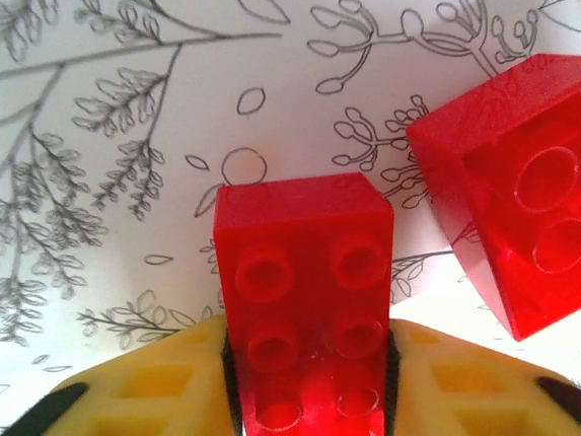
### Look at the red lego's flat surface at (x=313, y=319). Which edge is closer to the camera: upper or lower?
the upper edge

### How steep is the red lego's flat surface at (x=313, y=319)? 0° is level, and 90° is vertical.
4°

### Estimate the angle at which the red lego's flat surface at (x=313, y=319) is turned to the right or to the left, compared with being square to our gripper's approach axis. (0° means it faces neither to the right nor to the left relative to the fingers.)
to the right by 7°

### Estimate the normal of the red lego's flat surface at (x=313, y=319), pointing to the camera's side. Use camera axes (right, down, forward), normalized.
x=0.08, y=0.41, z=-0.91

